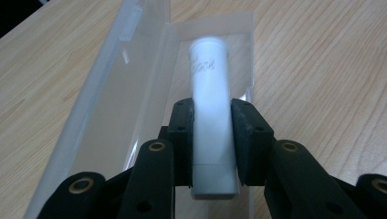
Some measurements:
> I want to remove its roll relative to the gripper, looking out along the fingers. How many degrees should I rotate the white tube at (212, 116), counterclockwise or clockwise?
0°
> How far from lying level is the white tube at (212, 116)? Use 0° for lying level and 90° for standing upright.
6°
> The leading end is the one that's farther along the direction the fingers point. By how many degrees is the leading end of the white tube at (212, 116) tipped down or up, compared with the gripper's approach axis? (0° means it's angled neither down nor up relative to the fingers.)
50° up
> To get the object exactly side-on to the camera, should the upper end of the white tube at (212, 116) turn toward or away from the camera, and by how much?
Turn it 23° toward the camera
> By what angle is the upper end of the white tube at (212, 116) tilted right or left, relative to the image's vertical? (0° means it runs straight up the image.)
2° left
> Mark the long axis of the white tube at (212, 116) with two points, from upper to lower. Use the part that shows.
(208, 36) and (215, 197)
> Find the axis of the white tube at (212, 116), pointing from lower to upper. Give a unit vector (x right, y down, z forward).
x=-0.01, y=-0.93, z=0.37
